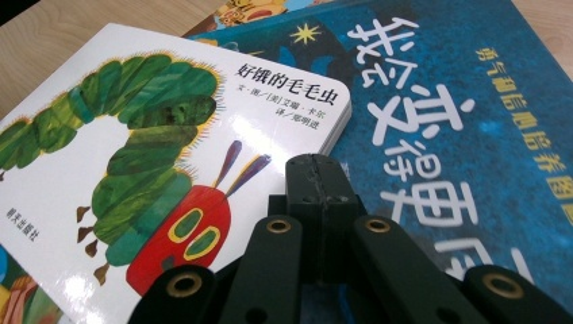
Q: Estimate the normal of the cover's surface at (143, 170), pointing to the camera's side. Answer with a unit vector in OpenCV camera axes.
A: x=-0.19, y=-0.48, z=-0.86
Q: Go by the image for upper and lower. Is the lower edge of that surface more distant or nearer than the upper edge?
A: Nearer
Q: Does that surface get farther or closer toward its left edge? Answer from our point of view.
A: Farther
